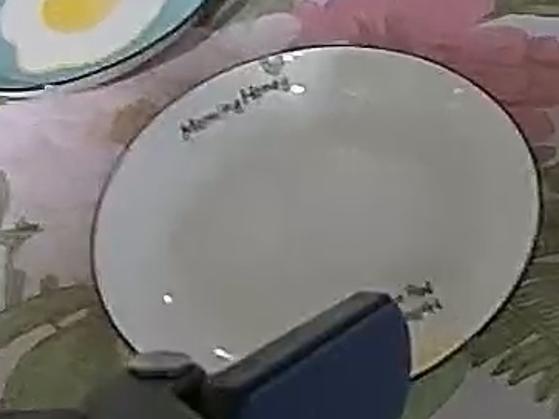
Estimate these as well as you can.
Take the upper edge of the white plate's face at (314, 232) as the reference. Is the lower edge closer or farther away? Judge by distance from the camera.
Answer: Closer.
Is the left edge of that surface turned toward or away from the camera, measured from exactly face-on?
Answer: Away.
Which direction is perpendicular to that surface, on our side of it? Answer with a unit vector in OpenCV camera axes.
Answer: [-0.23, -0.63, -0.74]
